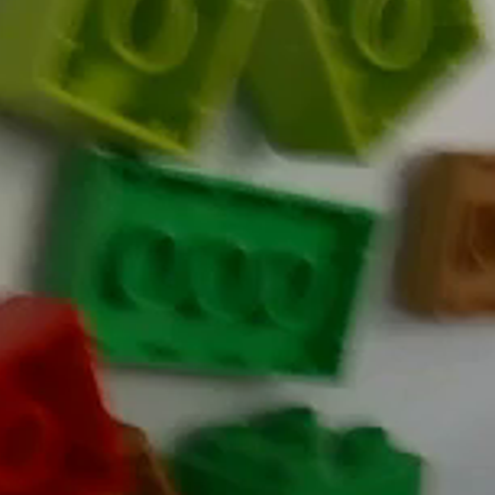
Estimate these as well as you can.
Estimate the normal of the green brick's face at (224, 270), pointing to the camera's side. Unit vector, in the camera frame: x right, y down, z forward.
(0.67, 0.15, -0.73)
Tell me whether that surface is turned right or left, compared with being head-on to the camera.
right
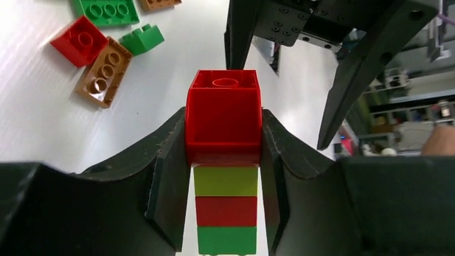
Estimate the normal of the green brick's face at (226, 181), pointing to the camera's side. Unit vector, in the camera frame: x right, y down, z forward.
(-0.01, 0.54, -0.84)
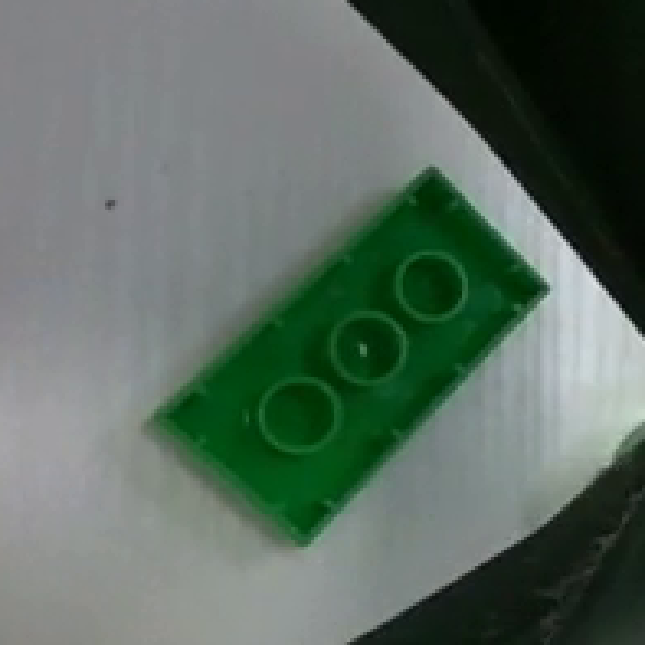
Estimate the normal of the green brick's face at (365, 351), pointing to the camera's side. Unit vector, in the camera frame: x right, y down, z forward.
(0.22, -0.14, -0.97)
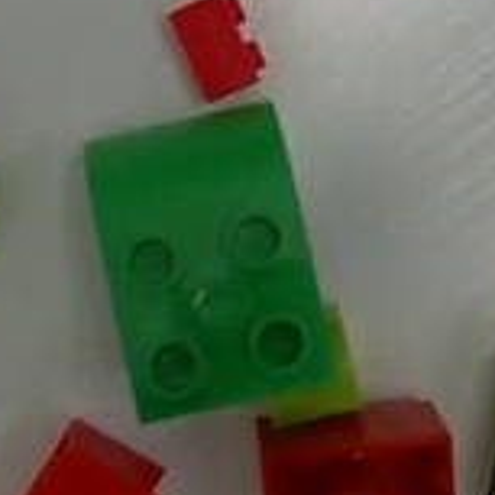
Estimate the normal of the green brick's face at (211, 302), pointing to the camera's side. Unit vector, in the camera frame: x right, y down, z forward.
(-0.05, -0.02, -1.00)
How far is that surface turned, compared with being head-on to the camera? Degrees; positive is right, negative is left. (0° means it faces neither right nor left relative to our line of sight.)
-5
